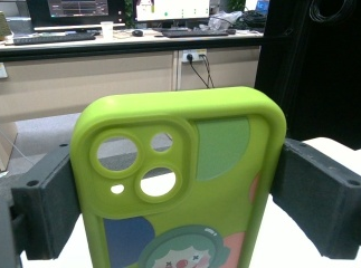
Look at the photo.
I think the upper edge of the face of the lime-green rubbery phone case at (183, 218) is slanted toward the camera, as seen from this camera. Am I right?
Yes.
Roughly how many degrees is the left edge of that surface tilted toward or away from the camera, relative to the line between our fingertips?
10° toward.
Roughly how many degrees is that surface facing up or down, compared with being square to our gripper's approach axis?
6° down.
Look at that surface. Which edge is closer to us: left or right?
Left.
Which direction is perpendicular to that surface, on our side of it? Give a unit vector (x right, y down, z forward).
x=0.25, y=0.39, z=-0.89
